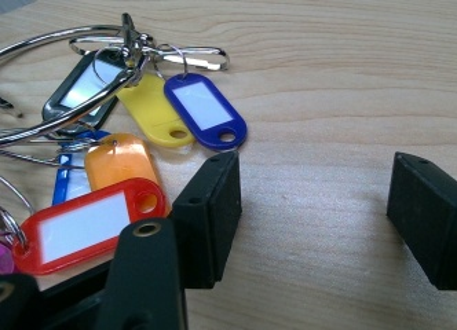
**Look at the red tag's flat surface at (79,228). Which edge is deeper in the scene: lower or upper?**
the upper edge

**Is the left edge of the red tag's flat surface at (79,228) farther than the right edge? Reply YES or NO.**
YES

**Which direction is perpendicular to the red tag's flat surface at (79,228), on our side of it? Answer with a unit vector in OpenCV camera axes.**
[-0.15, -0.36, -0.92]

